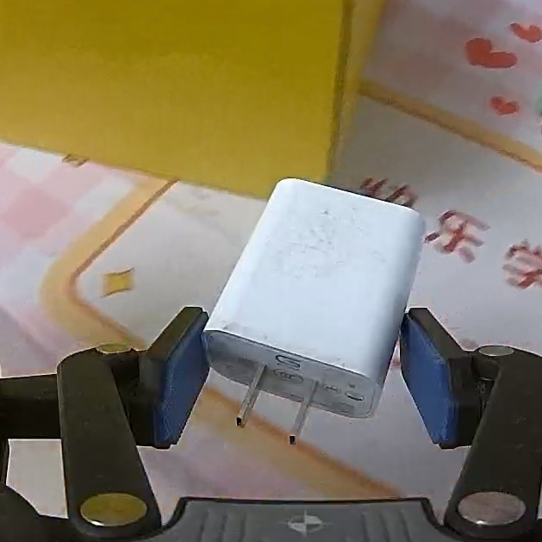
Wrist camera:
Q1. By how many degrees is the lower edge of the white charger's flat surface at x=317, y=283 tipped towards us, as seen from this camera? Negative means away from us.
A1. 39

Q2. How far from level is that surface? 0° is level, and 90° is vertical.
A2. 6°

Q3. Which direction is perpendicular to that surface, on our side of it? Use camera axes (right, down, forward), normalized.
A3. [0.07, -0.63, -0.77]

